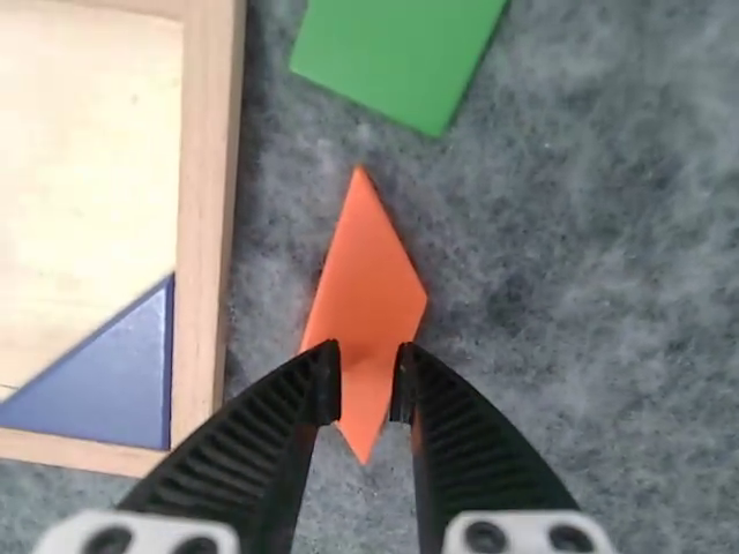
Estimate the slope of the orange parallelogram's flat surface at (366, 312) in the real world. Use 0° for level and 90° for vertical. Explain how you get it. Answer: Normal (right, down, forward): x=-0.05, y=0.32, z=-0.95
Up: x=-0.01, y=0.34, z=-0.94
Result: 3°.
